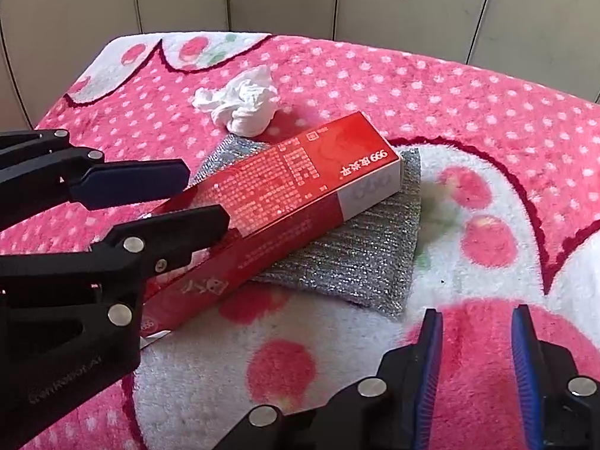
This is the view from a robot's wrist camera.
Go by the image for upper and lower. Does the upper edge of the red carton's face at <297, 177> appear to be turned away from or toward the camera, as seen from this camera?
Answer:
Away from the camera.
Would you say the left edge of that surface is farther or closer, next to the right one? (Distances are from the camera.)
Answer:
Farther.
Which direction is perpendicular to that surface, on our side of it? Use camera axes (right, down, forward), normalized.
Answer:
[-0.16, -0.52, -0.84]
